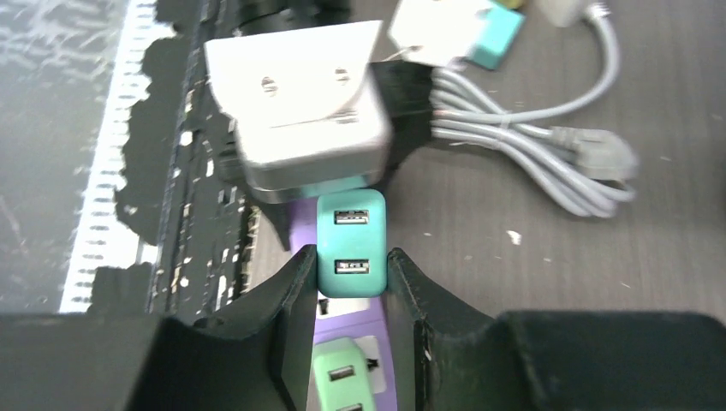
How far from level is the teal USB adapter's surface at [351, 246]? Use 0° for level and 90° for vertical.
5°.
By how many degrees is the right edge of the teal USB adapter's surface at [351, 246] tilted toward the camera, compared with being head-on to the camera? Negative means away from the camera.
1
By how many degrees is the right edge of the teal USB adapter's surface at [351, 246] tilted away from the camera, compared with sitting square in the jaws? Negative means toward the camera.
-1
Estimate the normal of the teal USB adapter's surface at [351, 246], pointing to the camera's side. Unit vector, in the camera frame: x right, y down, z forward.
x=0.01, y=-0.15, z=-0.99
